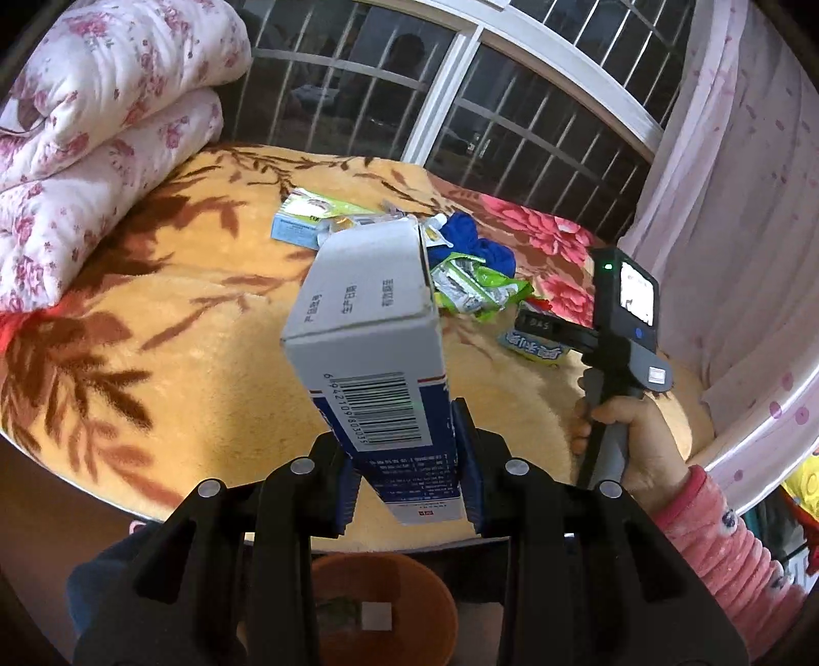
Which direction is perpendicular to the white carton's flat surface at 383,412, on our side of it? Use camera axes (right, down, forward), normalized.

x=0.03, y=0.63, z=-0.78

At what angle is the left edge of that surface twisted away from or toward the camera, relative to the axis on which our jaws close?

2° toward

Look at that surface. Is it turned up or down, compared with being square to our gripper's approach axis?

down

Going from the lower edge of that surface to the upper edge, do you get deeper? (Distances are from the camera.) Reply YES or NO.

NO

